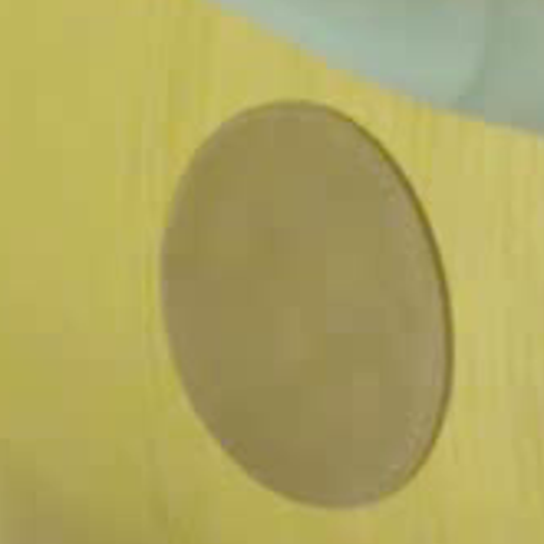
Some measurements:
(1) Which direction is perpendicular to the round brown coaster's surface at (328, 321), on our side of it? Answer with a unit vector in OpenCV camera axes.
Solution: (-0.73, 0.04, -0.68)
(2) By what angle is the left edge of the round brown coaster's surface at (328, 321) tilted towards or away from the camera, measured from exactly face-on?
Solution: 44 degrees away from the camera
